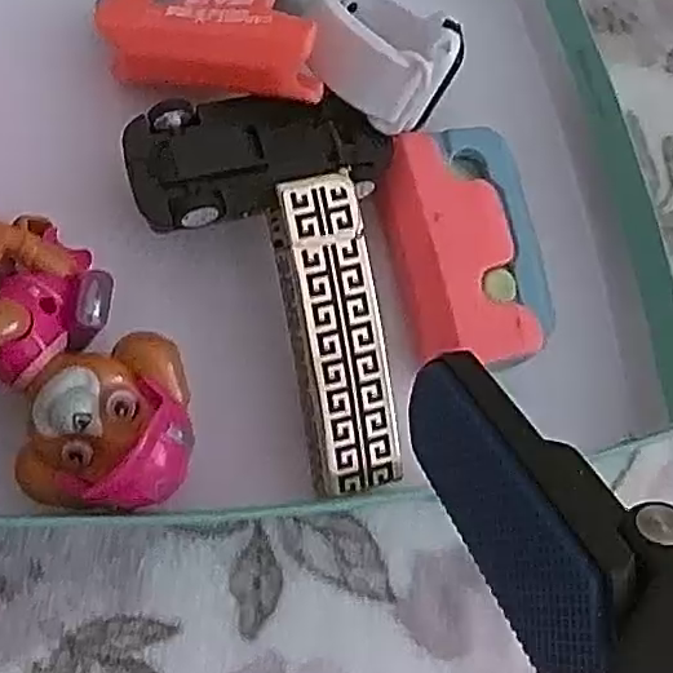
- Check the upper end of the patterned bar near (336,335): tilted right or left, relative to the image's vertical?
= left
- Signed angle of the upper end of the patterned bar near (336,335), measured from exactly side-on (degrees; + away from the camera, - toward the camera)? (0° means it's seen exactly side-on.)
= -6
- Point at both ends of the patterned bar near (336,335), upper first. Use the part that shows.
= (306,176) and (359,494)
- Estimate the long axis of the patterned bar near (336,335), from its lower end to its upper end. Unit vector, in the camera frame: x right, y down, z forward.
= [-0.18, -0.98, -0.09]
